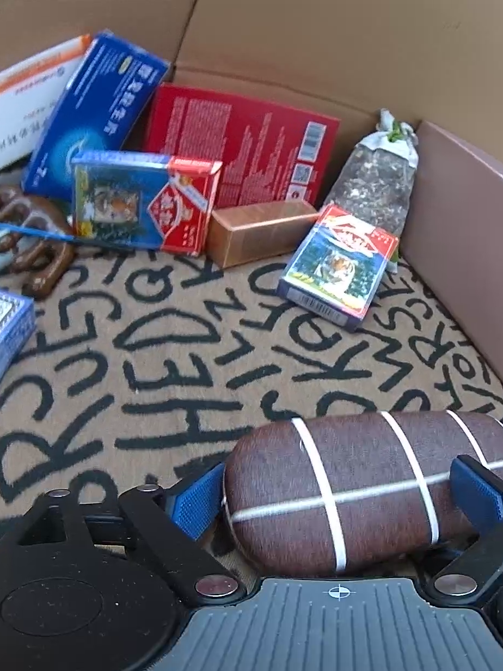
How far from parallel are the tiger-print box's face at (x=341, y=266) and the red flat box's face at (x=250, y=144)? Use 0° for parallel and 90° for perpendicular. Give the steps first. Normal (right, down, forward): [0.13, -0.49, -0.86]
Other normal: [0.39, 0.57, -0.73]
Result: 67 degrees.
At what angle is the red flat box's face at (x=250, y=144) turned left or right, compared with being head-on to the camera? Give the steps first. Normal (right, down, forward): [0.39, 0.57, -0.73]
Result: 22 degrees right.
